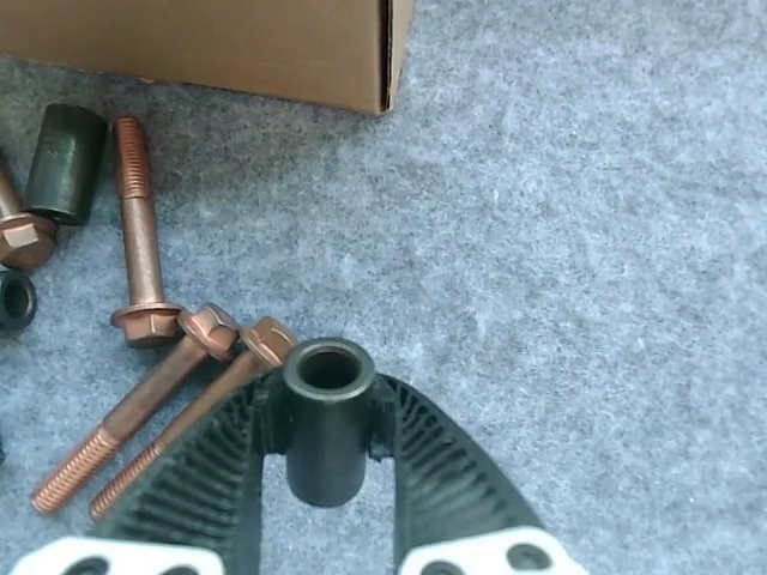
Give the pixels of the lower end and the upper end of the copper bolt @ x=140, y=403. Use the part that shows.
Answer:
x=38, y=510 and x=227, y=314
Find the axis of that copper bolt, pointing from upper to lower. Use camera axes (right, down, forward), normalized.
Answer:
(-0.70, 0.72, 0.00)
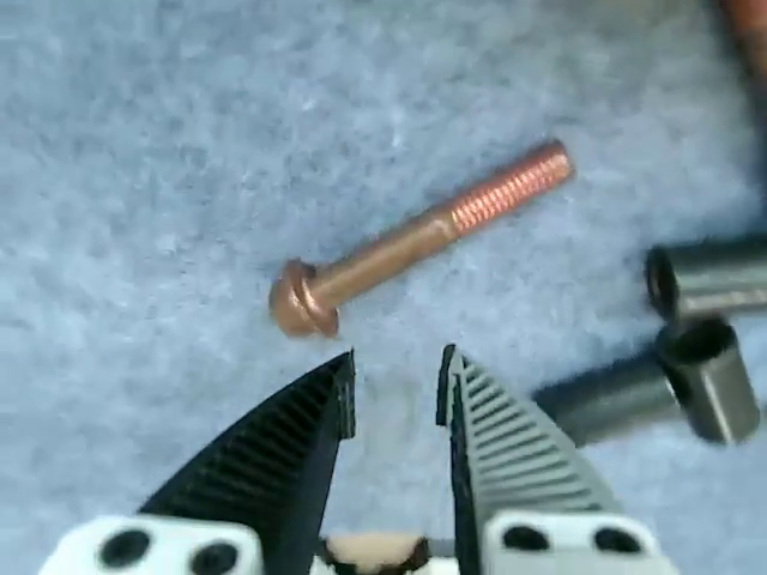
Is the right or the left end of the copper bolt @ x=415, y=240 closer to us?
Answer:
the right end
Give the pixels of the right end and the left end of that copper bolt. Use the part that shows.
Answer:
x=568, y=153 and x=273, y=320
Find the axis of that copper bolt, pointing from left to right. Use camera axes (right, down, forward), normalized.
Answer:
(0.84, -0.46, -0.28)
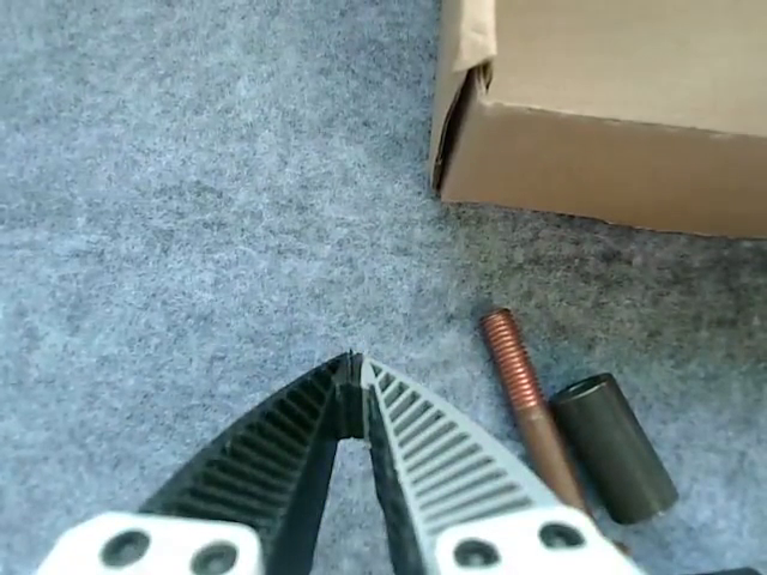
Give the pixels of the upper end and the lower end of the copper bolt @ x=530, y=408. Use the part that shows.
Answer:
x=491, y=311 and x=573, y=517
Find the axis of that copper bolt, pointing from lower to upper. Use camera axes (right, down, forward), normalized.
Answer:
(-0.33, -0.92, 0.20)
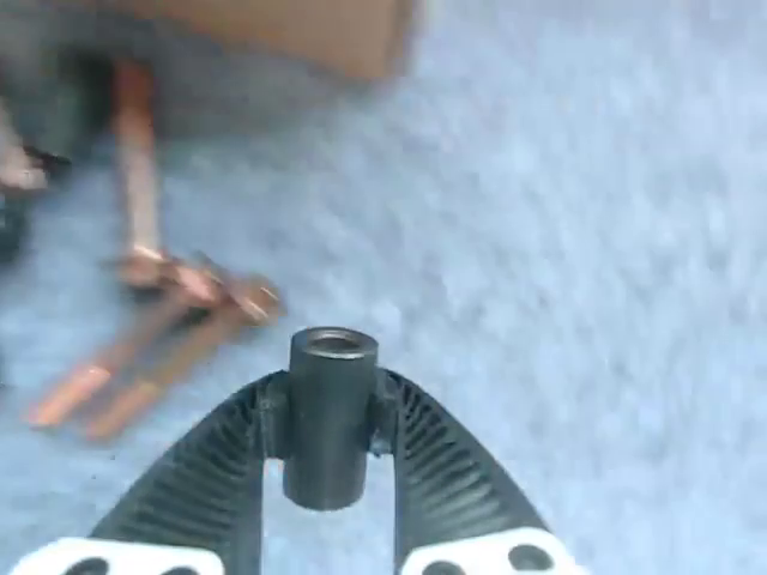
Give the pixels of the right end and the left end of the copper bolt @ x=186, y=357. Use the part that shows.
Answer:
x=272, y=286 and x=89, y=437
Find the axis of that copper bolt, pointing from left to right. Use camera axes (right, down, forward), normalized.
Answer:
(0.77, -0.63, -0.06)
